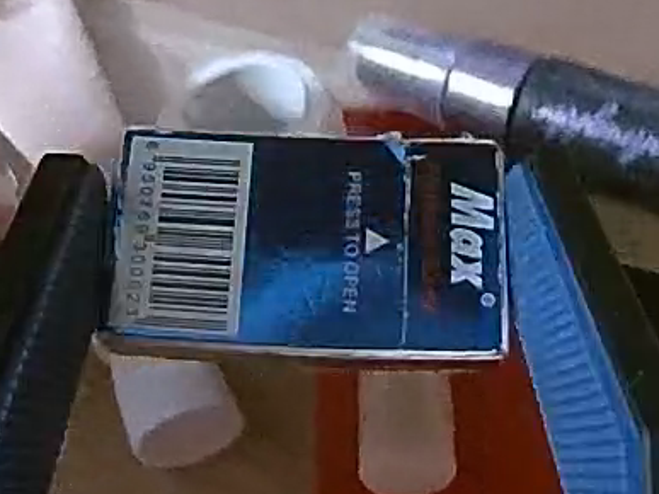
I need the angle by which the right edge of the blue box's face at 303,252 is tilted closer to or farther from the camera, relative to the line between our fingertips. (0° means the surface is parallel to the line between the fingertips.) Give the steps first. Normal (right, down, forward): x=0.02, y=-0.31, z=-0.95
Line between the fingertips: x=1.00, y=0.00, z=0.03
Result: 1° closer to the camera
